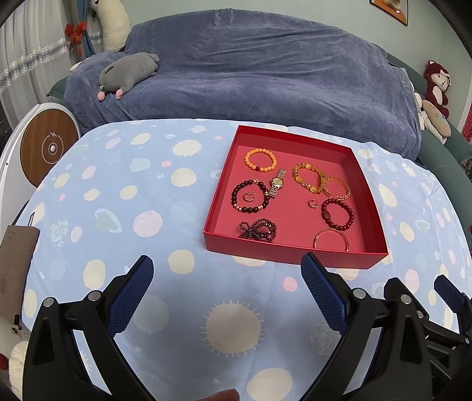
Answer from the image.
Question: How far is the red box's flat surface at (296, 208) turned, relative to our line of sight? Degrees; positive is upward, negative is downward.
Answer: 39

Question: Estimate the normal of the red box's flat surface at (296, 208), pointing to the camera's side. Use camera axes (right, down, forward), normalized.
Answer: x=0.04, y=-0.63, z=-0.78

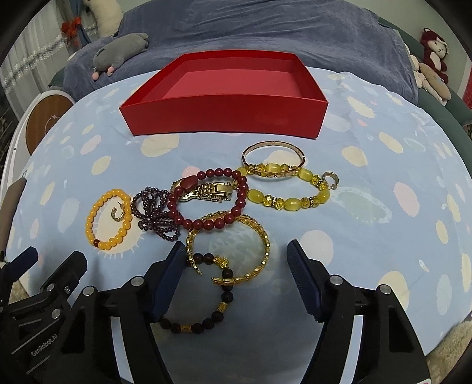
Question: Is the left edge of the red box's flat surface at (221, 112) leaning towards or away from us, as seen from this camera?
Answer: Away

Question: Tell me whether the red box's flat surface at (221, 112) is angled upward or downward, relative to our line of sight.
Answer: Down

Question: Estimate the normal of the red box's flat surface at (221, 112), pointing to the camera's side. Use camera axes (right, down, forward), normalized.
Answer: x=-0.12, y=0.83, z=-0.54

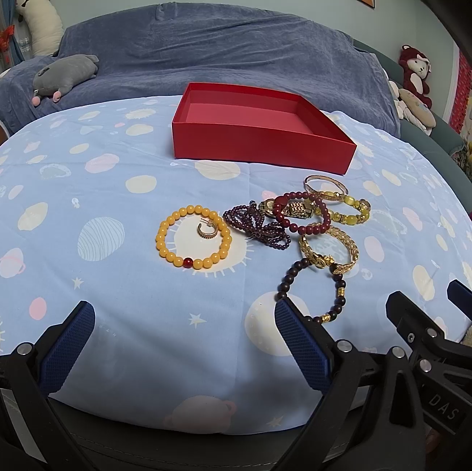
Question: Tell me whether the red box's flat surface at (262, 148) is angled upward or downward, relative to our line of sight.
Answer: Down

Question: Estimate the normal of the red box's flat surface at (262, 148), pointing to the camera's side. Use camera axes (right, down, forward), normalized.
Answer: x=0.05, y=0.77, z=-0.63

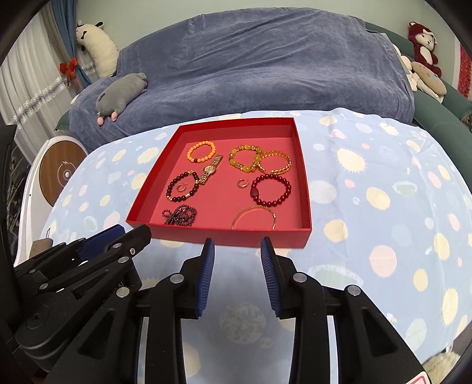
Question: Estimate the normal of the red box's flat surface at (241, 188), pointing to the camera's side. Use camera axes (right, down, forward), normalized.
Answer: x=-0.17, y=-0.63, z=-0.76

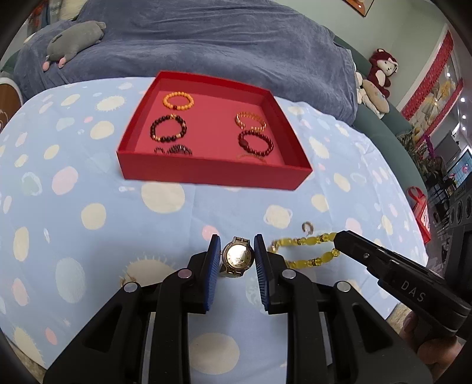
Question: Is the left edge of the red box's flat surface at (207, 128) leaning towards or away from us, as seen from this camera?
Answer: Towards

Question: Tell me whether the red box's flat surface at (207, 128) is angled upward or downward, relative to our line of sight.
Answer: Up

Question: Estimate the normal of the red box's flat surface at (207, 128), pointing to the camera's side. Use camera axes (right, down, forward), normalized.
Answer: x=0.29, y=-0.53, z=-0.79

